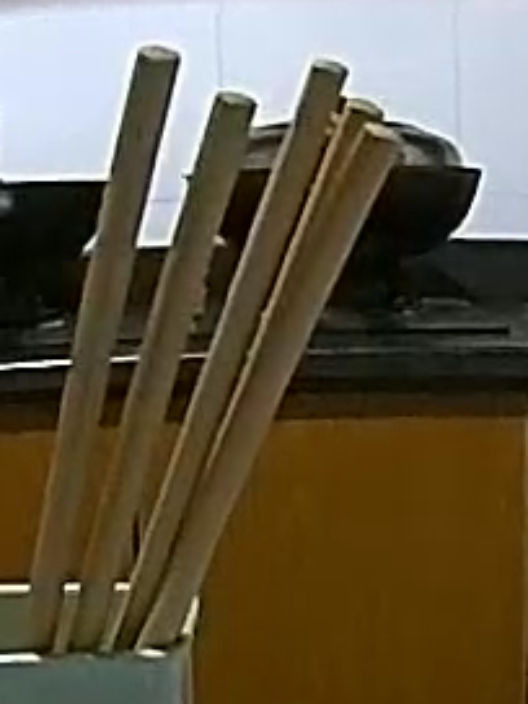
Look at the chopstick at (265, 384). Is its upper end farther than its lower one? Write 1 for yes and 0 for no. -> 0
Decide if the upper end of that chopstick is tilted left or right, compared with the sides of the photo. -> Right
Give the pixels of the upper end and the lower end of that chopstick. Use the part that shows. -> (381, 117) and (152, 654)
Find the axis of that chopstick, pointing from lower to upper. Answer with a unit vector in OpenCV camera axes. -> (0.35, -0.86, -0.38)
